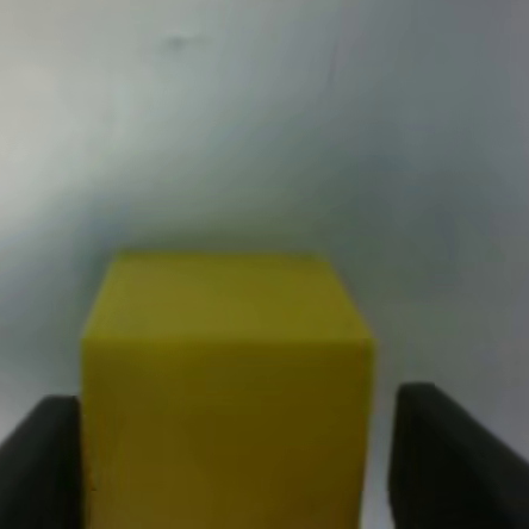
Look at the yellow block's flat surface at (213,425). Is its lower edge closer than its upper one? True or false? False
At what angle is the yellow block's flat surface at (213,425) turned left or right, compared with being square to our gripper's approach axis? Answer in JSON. {"direction": "left", "degrees": 1}
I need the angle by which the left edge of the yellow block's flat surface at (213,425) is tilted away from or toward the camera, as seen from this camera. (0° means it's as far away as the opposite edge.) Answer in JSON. {"direction": "toward", "degrees": 1}
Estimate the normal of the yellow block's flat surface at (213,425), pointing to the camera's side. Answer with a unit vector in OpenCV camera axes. x=0.09, y=0.23, z=-0.97
